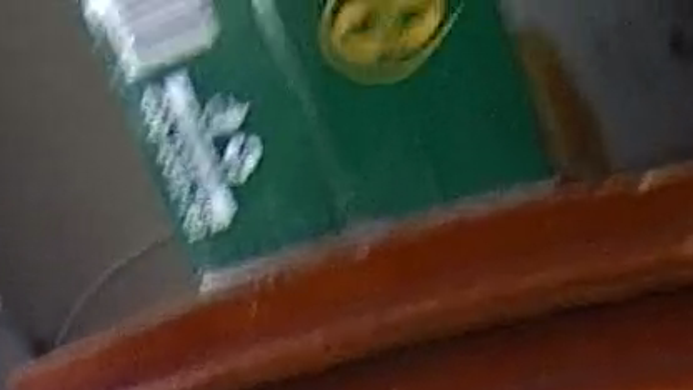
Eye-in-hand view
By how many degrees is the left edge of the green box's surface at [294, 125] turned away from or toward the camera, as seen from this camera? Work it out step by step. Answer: Normal (right, down, forward): x=-0.41, y=0.13, z=-0.91
Result: away from the camera by 26°
